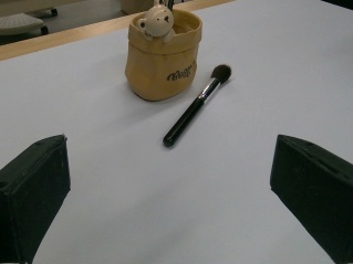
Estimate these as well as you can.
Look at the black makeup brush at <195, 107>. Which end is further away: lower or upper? upper
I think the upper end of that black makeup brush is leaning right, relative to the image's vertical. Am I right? yes
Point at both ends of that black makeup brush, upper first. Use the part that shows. <228, 65> and <164, 145>
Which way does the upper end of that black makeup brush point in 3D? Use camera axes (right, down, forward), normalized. [0.48, -0.61, 0.63]
